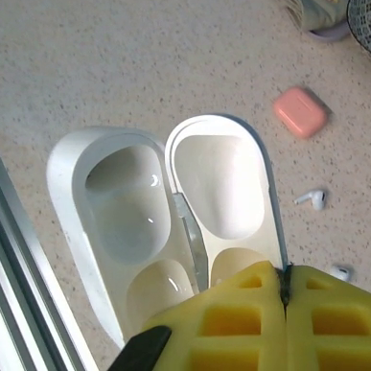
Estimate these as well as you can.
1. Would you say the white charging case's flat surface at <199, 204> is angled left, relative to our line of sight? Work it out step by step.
Normal (right, down, forward): [-0.42, 0.44, -0.79]
Result: yep
